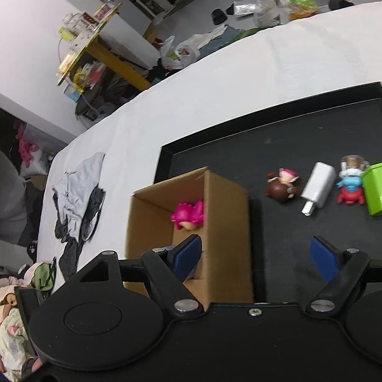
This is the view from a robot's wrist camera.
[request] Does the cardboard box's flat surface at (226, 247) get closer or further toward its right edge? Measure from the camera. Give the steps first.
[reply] Normal (right, down, forward): x=0.65, y=-0.21, z=-0.73
Result: Further
